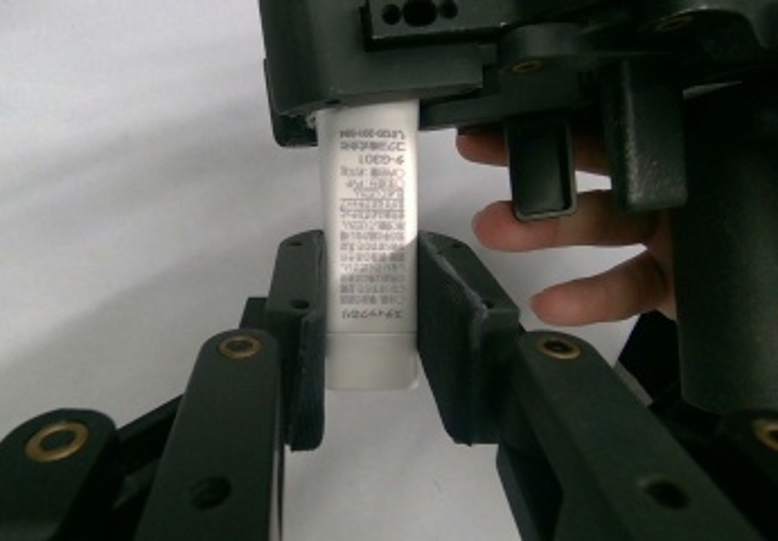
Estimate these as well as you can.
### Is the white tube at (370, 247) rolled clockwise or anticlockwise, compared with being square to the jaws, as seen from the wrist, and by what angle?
anticlockwise by 3°

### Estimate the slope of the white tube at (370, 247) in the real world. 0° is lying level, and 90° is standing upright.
27°

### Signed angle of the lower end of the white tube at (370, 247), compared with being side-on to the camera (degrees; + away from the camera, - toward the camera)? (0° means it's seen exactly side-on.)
3

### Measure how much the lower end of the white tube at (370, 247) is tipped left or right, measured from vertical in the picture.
right by 2°

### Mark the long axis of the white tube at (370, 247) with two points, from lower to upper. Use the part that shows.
(375, 389) and (365, 102)

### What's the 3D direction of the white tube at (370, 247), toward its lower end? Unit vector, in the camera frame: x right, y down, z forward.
x=0.03, y=0.99, z=0.10

